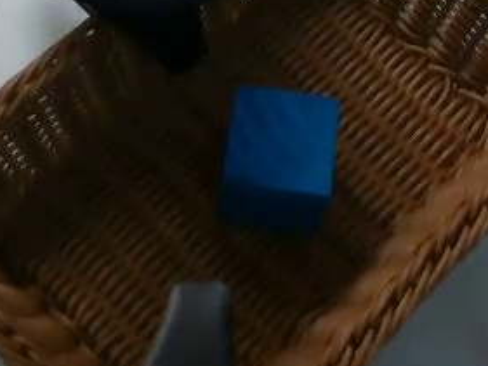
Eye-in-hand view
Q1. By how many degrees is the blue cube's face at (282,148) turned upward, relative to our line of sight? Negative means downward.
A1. 23

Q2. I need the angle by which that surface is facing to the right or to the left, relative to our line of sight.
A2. To the right by 8 degrees.

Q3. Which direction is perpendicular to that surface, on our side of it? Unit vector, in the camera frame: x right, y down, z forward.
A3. x=0.09, y=-0.36, z=-0.93

